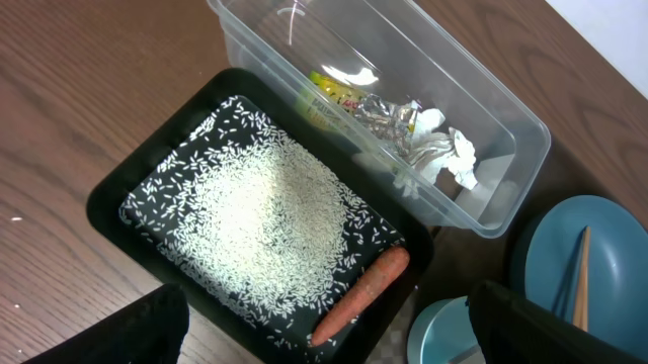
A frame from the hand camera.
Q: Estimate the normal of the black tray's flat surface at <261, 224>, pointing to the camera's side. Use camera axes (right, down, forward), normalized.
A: [0.24, -0.15, -0.96]
